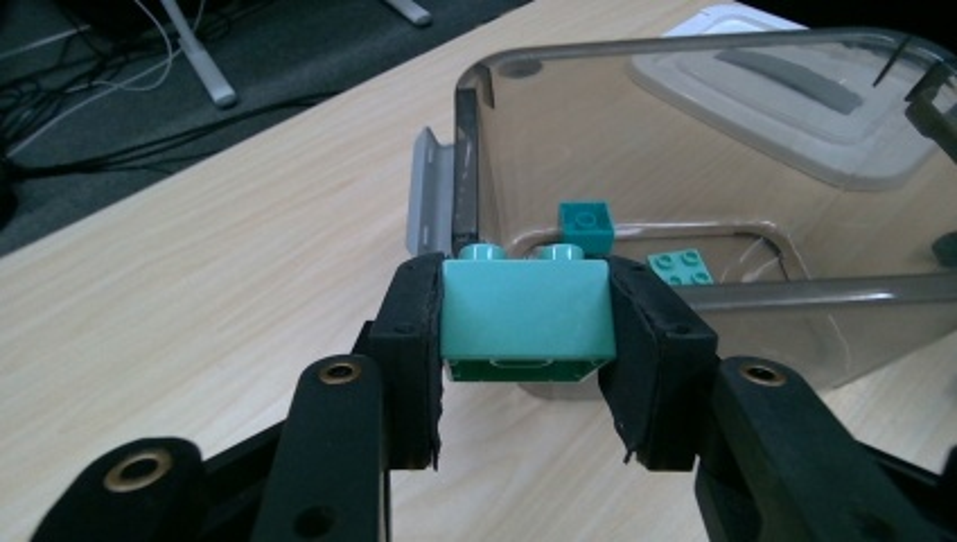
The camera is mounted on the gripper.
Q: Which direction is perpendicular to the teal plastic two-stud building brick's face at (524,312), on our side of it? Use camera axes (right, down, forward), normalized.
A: x=-0.02, y=-0.32, z=-0.95
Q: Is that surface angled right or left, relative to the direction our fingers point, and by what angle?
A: left by 1 degree
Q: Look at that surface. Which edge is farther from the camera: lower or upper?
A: the upper edge
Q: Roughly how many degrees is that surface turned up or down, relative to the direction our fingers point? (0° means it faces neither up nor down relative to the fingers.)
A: up by 36 degrees
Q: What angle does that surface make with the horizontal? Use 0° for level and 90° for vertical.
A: 18 degrees
